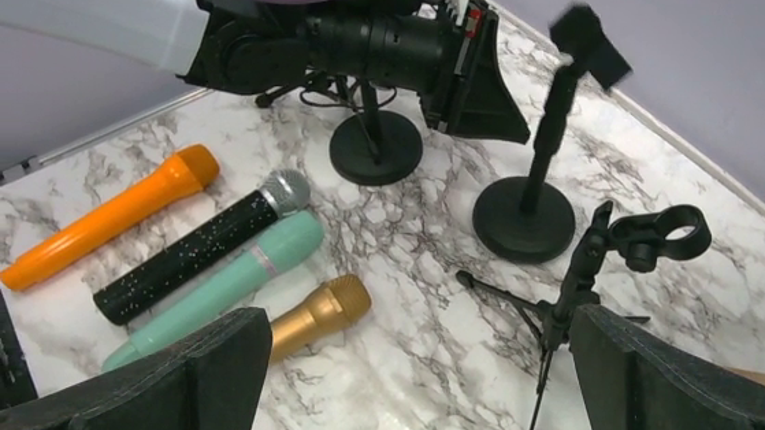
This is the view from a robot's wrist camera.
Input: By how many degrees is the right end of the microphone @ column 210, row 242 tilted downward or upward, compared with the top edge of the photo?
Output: upward by 35°
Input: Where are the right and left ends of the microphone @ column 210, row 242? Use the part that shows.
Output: column 304, row 178 and column 104, row 316
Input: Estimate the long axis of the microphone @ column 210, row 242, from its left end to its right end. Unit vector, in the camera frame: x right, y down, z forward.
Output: (0.77, -0.58, 0.26)
